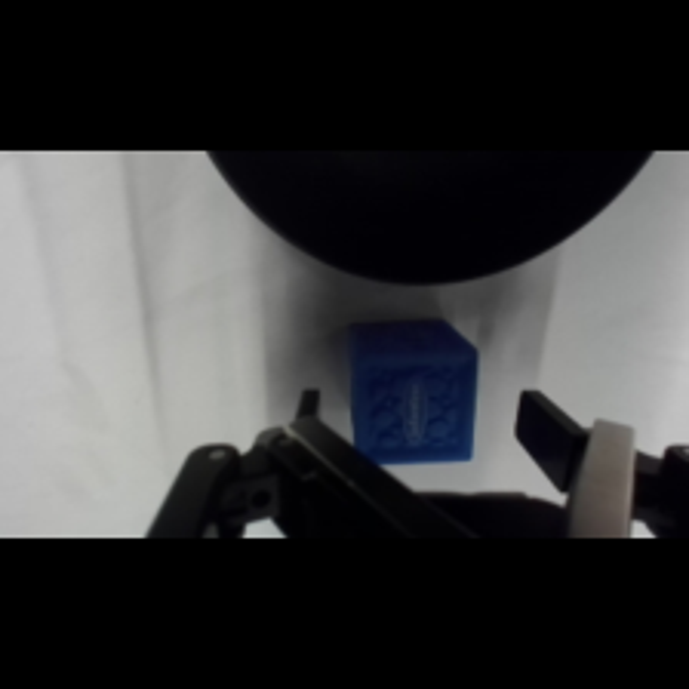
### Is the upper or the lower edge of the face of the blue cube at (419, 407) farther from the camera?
lower

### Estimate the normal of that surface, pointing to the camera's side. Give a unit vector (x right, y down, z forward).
x=0.02, y=0.26, z=-0.97

